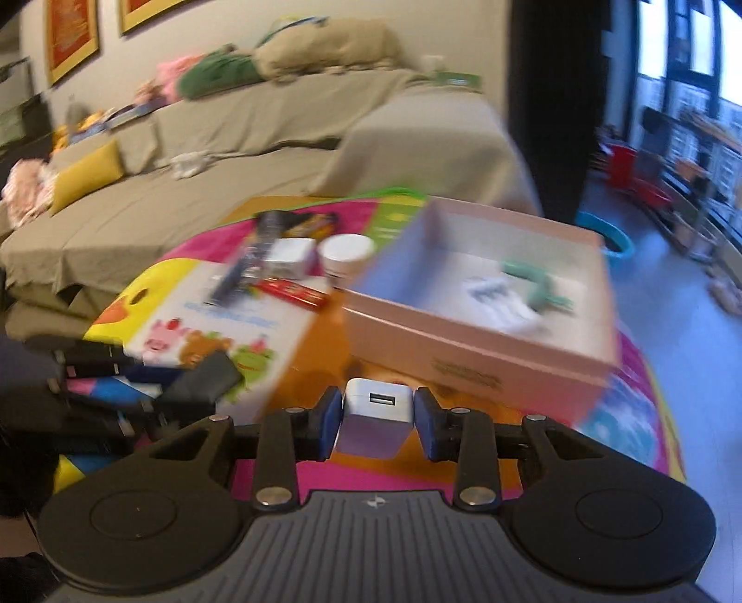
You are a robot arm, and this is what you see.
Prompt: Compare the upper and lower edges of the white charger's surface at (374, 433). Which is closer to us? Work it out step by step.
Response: Normal (right, down, forward): x=-0.14, y=0.58, z=-0.80
Result: the upper edge

